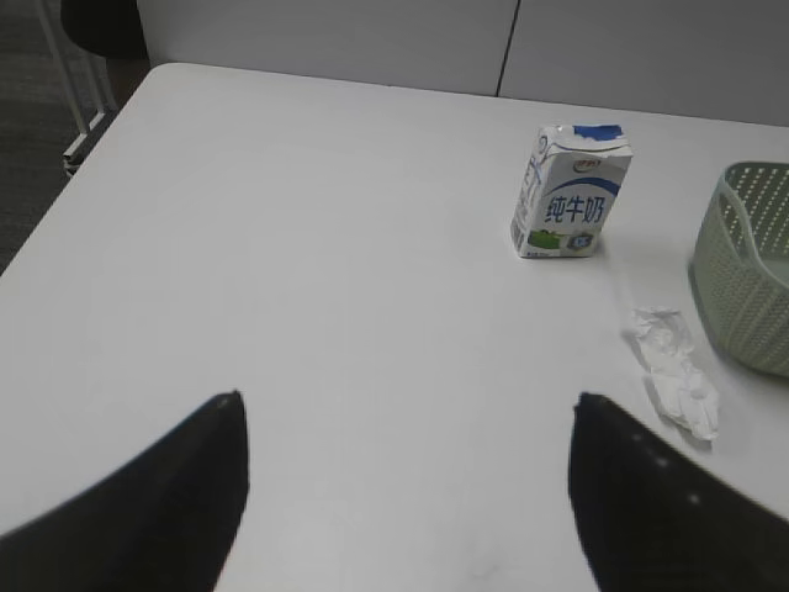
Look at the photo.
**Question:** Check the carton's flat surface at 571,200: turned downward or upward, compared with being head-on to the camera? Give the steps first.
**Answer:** Normal (right, down, forward): x=0.08, y=0.73, z=-0.68
Result: Downward

